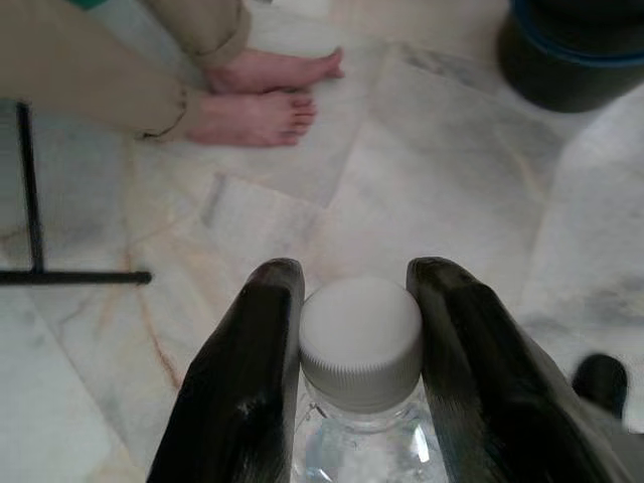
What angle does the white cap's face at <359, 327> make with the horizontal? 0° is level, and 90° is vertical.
41 deg
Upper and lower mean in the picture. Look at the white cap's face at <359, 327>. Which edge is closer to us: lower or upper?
the lower edge
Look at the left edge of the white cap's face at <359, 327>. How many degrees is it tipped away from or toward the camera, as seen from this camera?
away from the camera by 4 deg
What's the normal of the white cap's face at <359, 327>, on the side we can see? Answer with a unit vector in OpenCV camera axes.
x=-0.11, y=-0.77, z=-0.63
